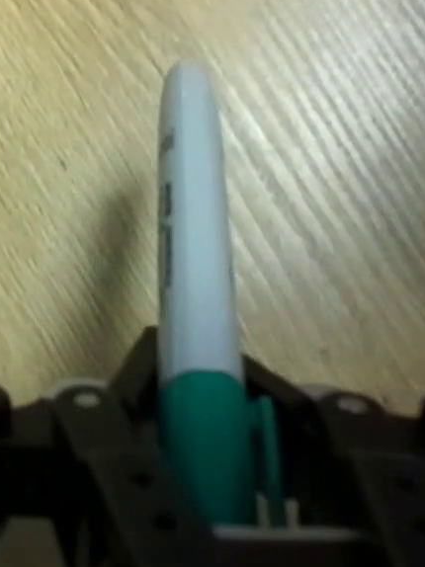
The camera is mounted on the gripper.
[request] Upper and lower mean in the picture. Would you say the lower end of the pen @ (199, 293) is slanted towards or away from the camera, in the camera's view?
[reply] towards the camera
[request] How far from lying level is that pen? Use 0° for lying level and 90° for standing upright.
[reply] 35 degrees
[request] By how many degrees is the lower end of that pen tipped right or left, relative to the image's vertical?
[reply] right by 2 degrees
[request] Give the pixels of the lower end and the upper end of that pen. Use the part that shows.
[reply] (207, 523) and (192, 61)
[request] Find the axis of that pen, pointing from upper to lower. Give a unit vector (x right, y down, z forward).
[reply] [0.04, 0.79, -0.61]
